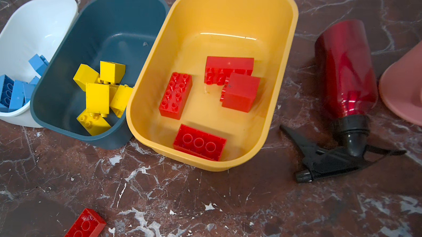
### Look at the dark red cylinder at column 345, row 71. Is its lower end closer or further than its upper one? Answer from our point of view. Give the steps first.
Ends: lower column 353, row 117; upper column 337, row 23
Axis, upper to lower (right, down, forward): [0.00, 0.89, -0.45]
Result: closer

